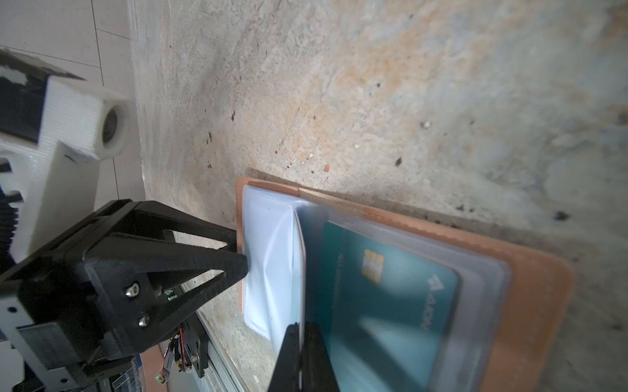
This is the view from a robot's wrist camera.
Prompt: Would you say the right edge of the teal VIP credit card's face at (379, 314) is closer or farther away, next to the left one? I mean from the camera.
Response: Closer.

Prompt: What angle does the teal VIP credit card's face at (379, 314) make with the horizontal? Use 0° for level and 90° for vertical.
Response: 4°.

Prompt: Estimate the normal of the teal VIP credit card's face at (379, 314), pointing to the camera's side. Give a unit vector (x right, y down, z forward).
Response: [-0.67, 0.02, -0.74]

